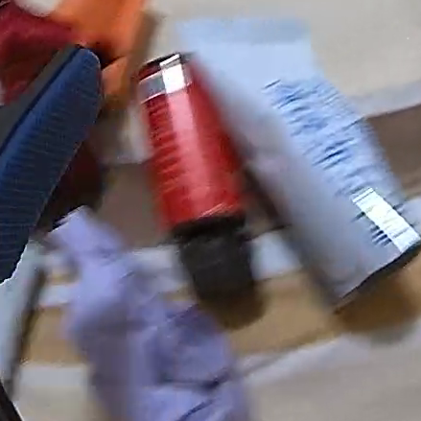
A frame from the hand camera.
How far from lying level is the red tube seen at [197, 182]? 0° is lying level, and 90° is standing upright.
6 deg
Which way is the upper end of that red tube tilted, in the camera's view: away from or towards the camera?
Away
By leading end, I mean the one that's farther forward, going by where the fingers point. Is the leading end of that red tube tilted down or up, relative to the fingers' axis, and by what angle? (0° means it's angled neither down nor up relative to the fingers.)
Up by 33 deg
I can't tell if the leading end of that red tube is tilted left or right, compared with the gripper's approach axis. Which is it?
Left
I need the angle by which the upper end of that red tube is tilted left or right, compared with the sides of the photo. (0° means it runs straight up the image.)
Left by 16 deg
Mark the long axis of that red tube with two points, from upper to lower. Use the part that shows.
[163, 56] and [236, 304]
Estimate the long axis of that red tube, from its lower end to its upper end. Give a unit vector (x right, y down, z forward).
[-0.26, -0.94, 0.20]
